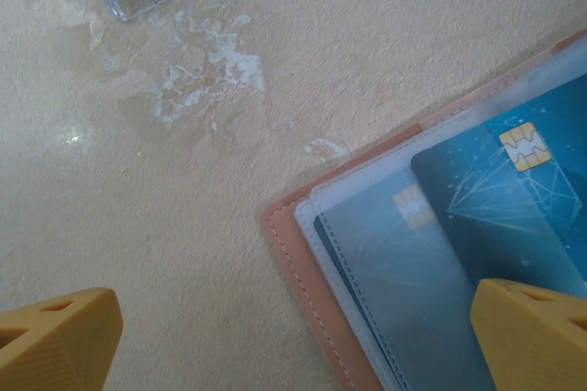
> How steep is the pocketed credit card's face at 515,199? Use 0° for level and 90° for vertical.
6°.
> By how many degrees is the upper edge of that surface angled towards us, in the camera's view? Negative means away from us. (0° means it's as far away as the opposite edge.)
0
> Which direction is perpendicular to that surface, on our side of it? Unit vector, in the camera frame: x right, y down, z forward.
(-0.24, -0.01, -0.97)
